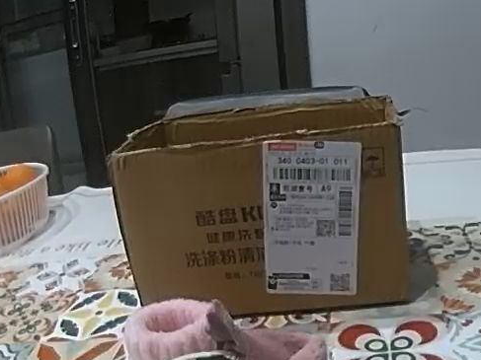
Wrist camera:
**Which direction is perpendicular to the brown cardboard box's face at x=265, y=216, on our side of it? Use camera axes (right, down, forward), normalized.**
(-0.17, 0.30, -0.94)

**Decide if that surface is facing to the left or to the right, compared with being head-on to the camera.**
Left

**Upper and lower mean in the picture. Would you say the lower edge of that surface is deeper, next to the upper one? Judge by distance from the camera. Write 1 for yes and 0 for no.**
1

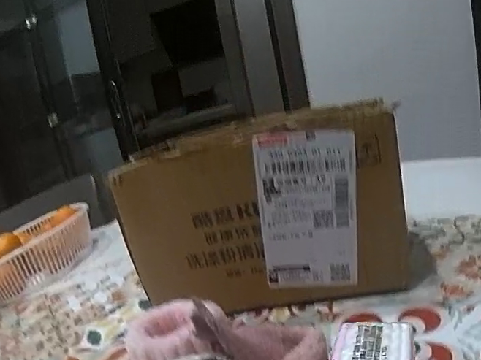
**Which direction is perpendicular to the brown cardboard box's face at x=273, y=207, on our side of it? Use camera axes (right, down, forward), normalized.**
(-0.20, 0.26, -0.94)

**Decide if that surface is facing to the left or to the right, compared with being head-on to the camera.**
Left

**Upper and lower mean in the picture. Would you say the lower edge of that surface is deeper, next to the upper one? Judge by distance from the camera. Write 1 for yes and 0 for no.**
1

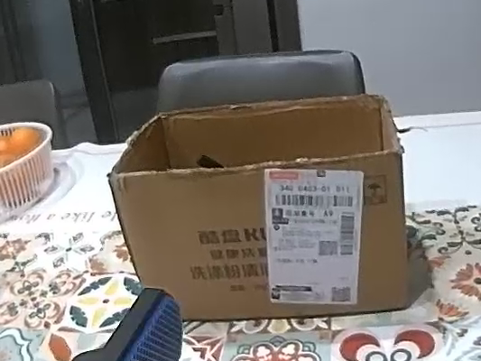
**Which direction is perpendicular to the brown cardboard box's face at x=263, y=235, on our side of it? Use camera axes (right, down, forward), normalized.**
(-0.15, 0.45, -0.88)

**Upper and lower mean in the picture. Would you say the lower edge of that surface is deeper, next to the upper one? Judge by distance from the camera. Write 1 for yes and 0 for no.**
1

